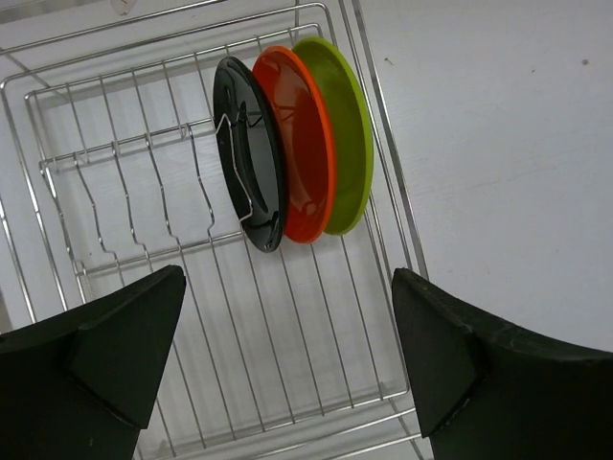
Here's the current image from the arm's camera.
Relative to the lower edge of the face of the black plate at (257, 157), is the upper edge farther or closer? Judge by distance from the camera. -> closer
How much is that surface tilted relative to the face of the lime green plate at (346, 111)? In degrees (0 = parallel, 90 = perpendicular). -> 2°
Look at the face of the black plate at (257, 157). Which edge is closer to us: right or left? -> right
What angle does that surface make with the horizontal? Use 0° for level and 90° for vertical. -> 70°
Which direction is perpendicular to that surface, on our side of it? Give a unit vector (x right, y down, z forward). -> x=-0.88, y=0.25, z=-0.40
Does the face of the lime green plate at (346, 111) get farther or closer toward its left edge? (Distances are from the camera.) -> farther
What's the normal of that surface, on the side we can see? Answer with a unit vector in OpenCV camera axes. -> x=-0.89, y=0.21, z=-0.42
